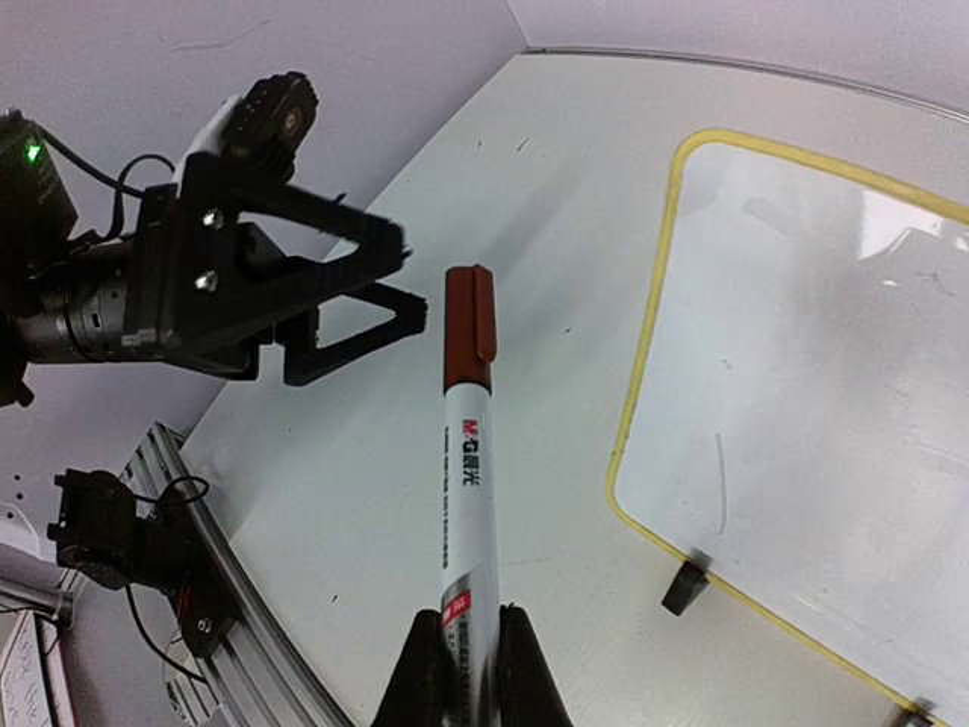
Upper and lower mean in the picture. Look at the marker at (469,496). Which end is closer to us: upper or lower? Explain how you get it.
Ends: lower (472,726); upper (466,265)
Axis, upper to lower (right, down, forward): [0.03, 0.81, -0.59]
Result: the lower end

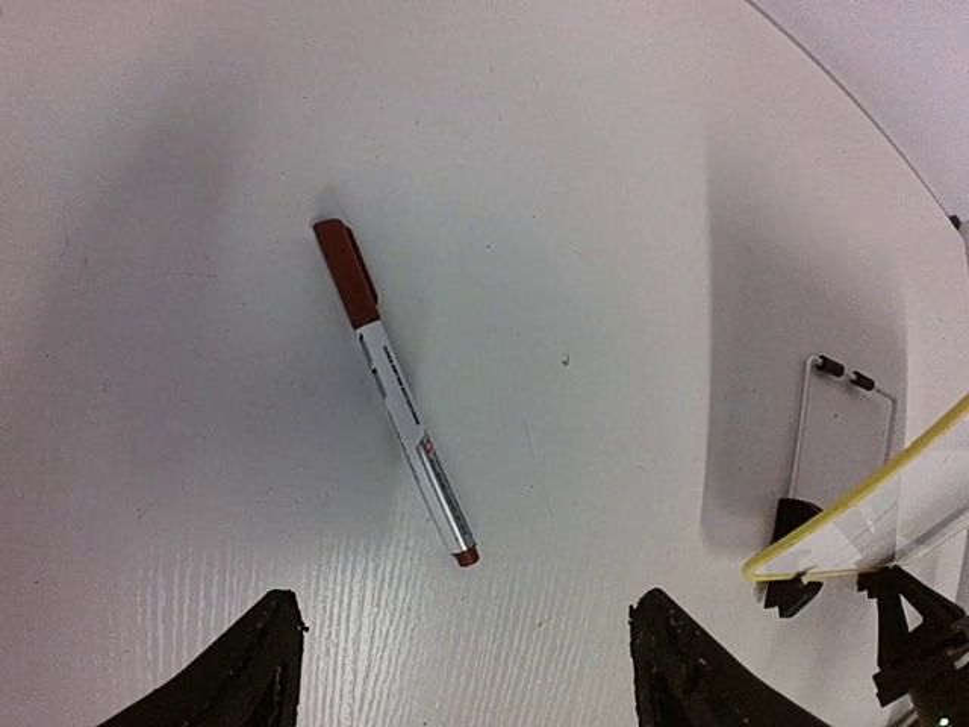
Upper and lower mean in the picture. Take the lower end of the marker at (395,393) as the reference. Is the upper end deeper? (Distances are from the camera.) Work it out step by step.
Ends: upper (329,218); lower (468,566)
Axis, lower to upper (right, down, forward): [-0.35, -0.93, -0.13]
Result: no

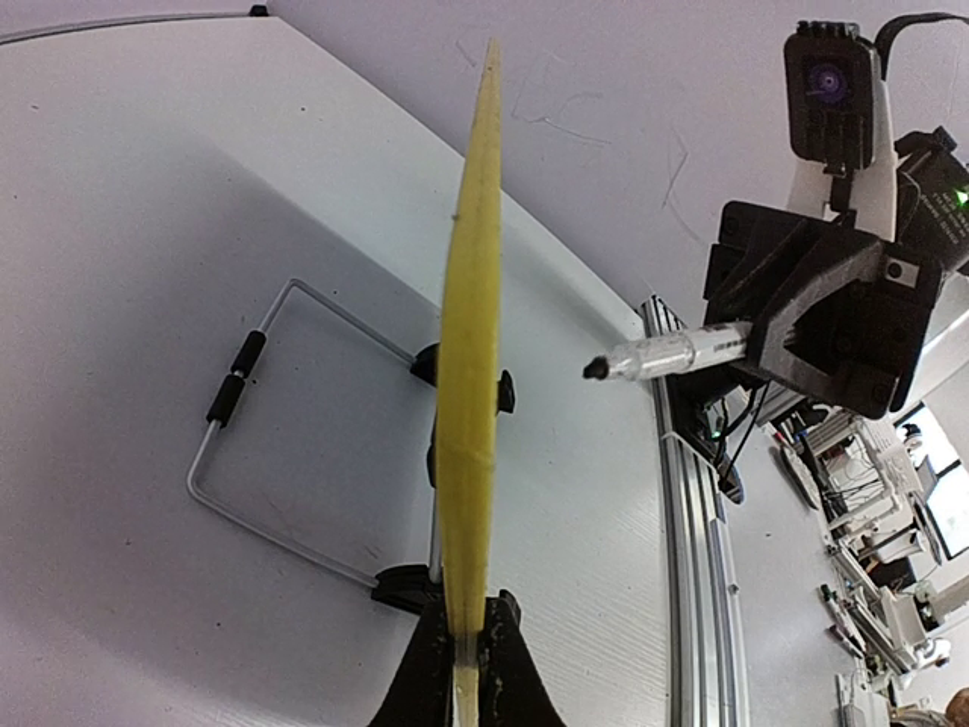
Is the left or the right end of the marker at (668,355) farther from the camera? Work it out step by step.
Ends: left (582,371); right (754,337)
Axis, right to left (right, down, forward): [-0.83, 0.12, -0.55]
Result: the right end

